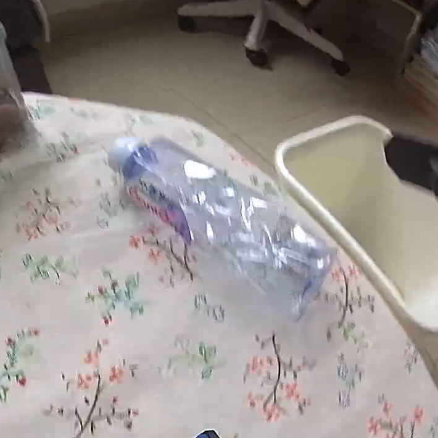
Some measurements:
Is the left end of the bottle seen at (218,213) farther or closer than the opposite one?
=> Farther
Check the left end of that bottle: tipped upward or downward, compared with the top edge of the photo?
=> Up
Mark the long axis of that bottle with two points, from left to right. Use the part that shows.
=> (110,146) and (318,292)
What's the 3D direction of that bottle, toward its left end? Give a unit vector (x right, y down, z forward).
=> x=-0.82, y=-0.55, z=0.16
